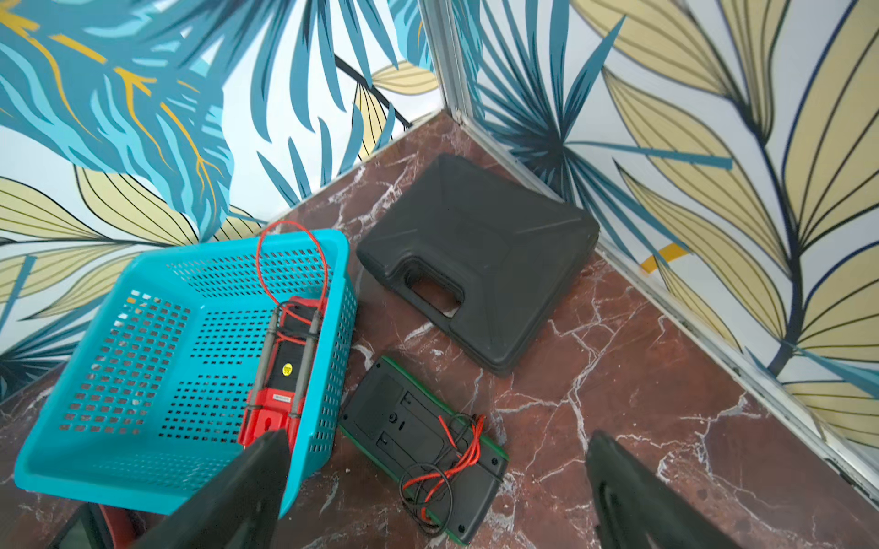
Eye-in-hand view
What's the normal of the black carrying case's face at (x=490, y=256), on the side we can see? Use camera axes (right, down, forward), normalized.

(-0.23, -0.46, -0.86)

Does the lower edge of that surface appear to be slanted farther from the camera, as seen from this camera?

no

